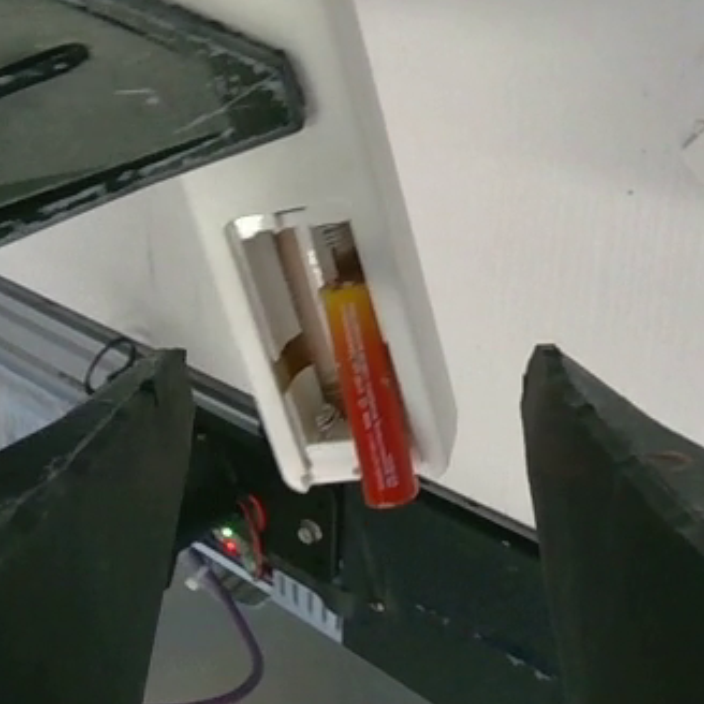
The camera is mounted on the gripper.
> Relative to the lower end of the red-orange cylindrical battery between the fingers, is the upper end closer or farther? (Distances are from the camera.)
closer
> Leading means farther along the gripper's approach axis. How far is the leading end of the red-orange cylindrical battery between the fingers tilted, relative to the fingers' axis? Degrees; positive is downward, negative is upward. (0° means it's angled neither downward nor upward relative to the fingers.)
-54
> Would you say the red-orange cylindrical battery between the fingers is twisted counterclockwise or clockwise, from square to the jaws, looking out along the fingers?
counterclockwise
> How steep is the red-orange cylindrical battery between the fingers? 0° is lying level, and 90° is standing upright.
2 deg
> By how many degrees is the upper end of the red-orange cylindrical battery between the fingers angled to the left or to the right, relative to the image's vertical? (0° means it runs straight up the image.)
14 deg to the left
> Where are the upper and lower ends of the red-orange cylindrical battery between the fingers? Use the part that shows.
(342, 282) and (397, 506)
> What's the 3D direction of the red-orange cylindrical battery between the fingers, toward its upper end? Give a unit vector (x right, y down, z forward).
(-0.23, -0.92, -0.33)
